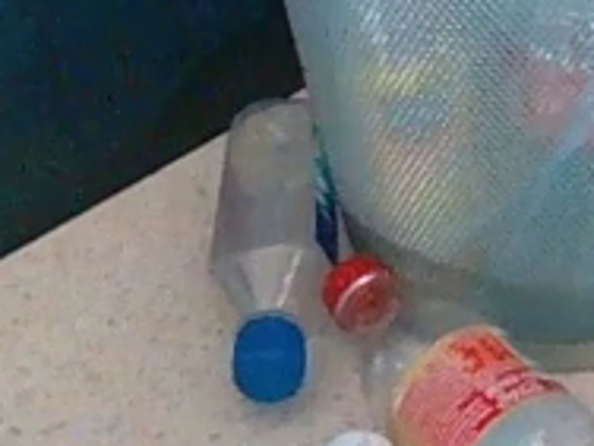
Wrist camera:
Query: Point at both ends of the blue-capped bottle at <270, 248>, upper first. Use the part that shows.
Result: <266, 102> and <275, 400>
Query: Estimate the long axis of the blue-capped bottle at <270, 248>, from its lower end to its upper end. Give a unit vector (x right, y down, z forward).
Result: (-0.05, -0.77, 0.64)
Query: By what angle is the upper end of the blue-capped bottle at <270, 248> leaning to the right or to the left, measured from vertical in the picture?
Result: left by 2 degrees
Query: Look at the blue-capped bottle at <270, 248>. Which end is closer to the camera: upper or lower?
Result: lower
